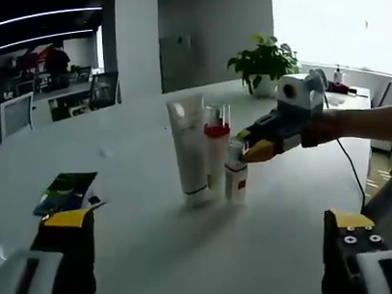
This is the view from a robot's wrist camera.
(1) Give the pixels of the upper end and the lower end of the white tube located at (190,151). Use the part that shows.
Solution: (184,96) and (196,205)
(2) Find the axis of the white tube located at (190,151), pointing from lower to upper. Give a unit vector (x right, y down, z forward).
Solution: [-0.09, -0.91, -0.41]
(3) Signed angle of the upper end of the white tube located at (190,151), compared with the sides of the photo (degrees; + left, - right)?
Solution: 6
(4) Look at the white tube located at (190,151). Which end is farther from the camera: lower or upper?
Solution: Lower
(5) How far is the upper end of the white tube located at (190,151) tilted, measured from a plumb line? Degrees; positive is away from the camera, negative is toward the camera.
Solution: 2
